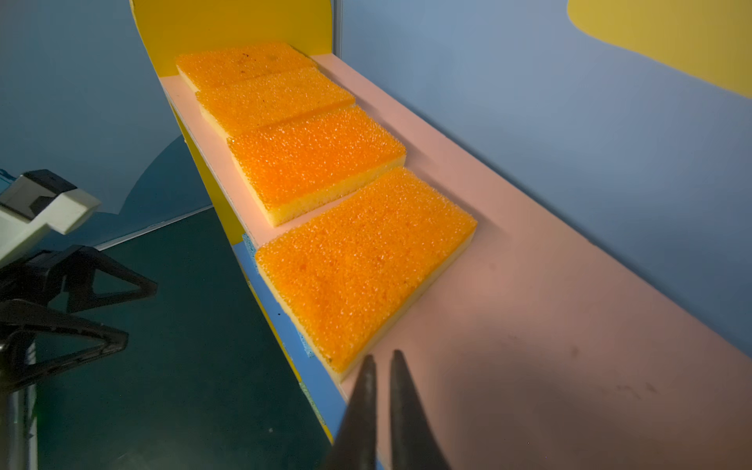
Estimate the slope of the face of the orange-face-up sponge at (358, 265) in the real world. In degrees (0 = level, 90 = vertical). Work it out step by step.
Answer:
Normal (right, down, forward): [0.13, -0.61, -0.78]
Up: [0.12, -0.62, -0.78]
Result: 1 deg
